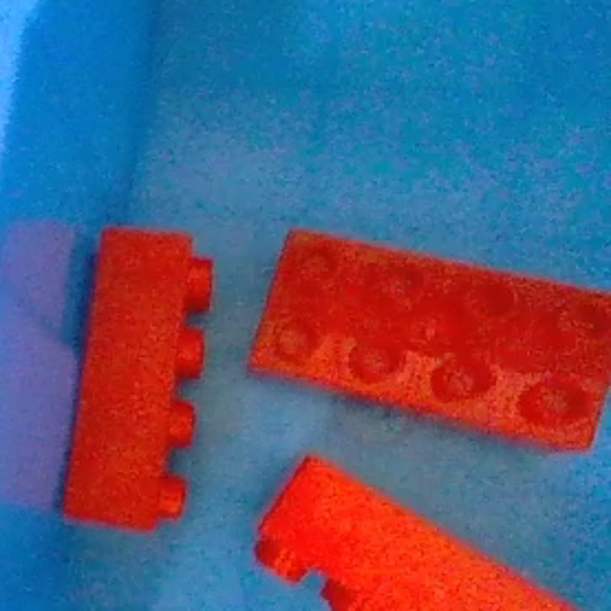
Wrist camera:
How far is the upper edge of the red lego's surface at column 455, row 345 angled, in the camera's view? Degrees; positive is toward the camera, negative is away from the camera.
-6

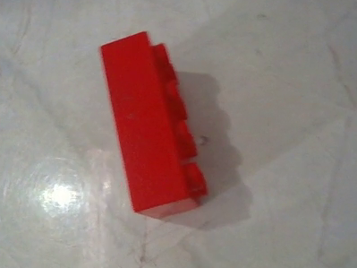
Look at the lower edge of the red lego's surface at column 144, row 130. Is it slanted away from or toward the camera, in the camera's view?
toward

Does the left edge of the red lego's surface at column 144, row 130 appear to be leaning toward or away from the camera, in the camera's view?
away

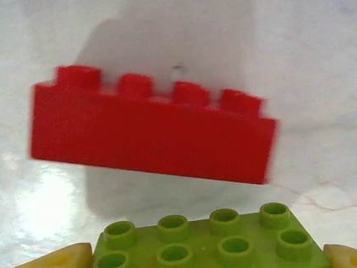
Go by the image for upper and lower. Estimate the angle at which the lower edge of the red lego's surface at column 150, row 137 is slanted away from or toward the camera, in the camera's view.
14 deg away

